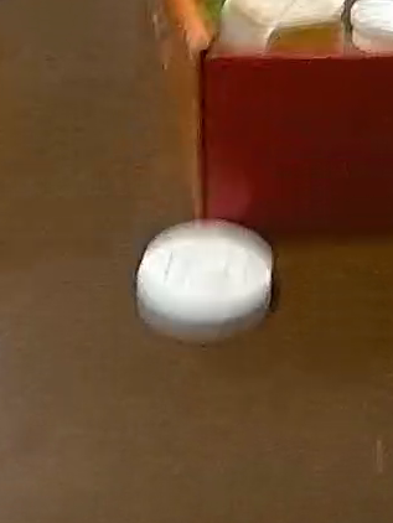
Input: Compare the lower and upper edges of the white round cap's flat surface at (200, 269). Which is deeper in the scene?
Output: upper
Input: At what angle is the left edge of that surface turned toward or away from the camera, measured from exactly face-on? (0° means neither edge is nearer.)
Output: 3° toward
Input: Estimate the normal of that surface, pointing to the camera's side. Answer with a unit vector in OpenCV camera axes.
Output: (0.03, -0.75, -0.66)
